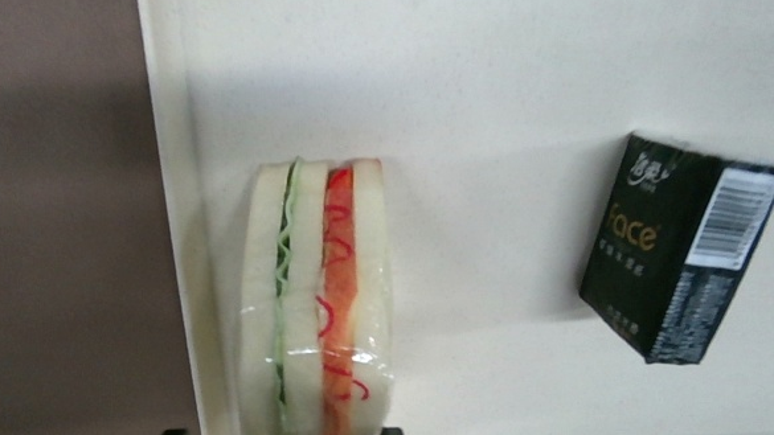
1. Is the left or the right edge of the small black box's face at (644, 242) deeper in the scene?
the left edge
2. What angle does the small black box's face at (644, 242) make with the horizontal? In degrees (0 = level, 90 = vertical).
89°
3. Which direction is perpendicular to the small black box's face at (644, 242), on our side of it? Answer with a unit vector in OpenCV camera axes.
[-0.98, -0.09, -0.16]
